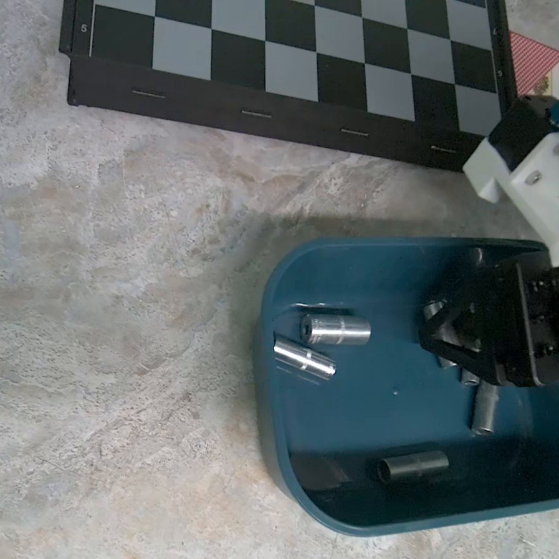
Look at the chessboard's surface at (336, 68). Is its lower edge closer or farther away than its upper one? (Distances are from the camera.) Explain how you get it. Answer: Normal (right, down, forward): (0.32, -0.42, -0.85)
Result: closer
